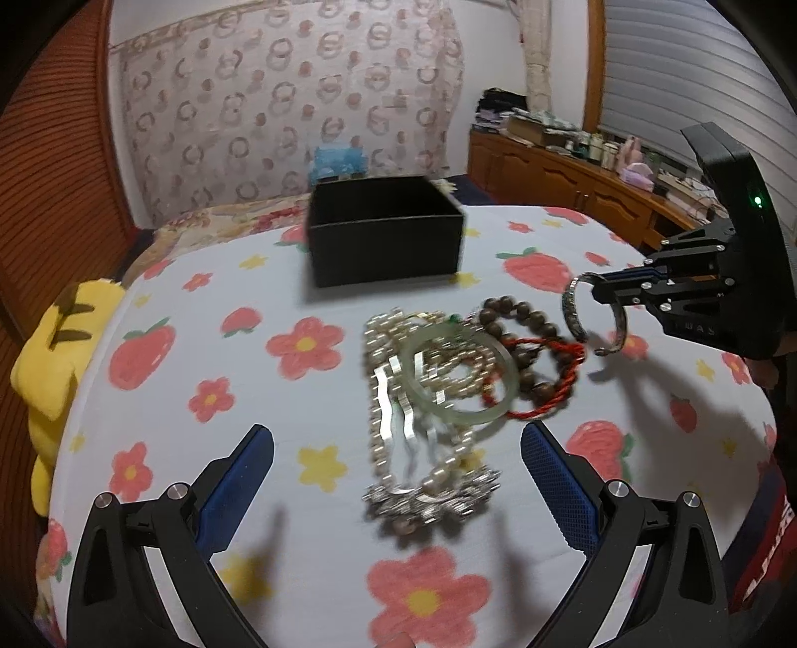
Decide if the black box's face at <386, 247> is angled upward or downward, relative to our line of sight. Down.
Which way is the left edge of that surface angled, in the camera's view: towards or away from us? Towards.
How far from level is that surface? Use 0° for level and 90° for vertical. 89 deg.
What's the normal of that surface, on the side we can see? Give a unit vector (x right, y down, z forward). x=0.19, y=0.67, z=-0.71
